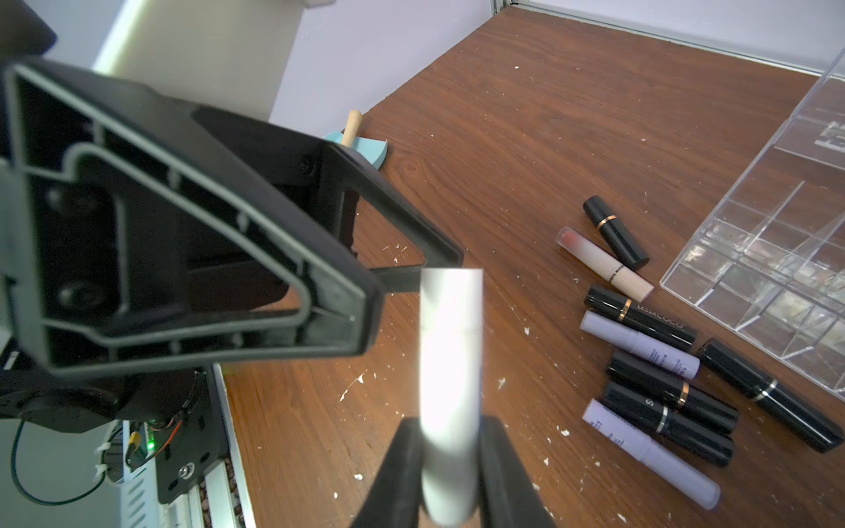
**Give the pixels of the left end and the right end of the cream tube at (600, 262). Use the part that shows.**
(559, 231) and (647, 296)

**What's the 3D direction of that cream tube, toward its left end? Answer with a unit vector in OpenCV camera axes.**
[-0.54, -0.61, 0.59]

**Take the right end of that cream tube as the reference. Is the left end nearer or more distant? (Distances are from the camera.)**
more distant

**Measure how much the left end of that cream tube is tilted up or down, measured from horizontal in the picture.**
up by 37°

